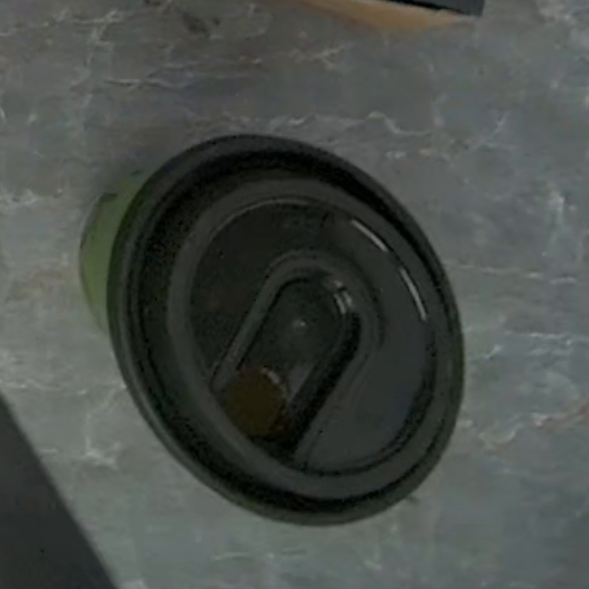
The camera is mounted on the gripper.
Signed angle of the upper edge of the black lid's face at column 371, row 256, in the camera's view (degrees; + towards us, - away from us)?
2

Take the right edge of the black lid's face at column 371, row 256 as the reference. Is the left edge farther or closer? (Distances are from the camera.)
Closer.

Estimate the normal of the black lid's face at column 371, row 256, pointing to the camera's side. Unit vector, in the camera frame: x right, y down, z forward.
[0.38, 0.07, -0.92]

